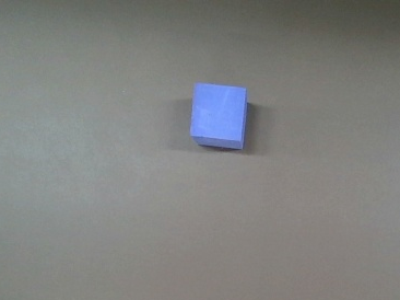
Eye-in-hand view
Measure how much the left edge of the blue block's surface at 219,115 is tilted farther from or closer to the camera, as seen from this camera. Farther from the camera by 2 deg
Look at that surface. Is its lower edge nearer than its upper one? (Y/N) Y
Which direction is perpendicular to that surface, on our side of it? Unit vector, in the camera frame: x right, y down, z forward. [-0.08, -0.08, -0.99]
